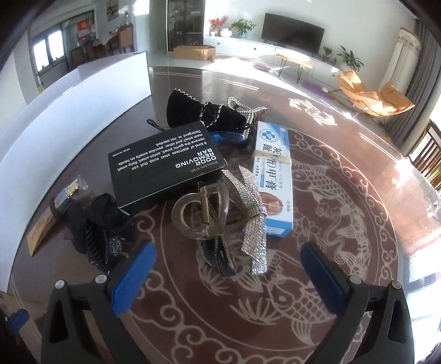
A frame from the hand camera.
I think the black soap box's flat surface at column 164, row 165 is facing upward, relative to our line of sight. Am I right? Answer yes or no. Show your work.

Normal (right, down, forward): (0.16, -0.39, -0.91)
Result: yes

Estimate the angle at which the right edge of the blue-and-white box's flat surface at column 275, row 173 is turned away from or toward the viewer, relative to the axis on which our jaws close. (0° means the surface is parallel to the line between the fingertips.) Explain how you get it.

Normal (right, down, forward): (0.04, -0.58, -0.81)
Line between the fingertips: (1.00, 0.00, -0.04)
Result: away from the viewer by 4 deg

